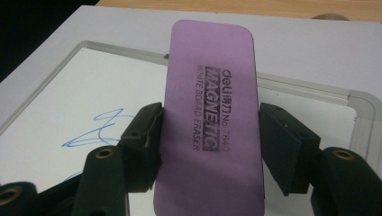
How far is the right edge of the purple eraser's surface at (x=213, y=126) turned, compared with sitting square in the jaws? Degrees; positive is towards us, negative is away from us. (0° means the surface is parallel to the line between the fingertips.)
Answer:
1
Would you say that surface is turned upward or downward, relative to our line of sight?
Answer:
Up
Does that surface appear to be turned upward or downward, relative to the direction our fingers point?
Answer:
Up
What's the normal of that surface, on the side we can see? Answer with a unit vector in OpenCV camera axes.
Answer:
(0.00, -0.30, -0.96)
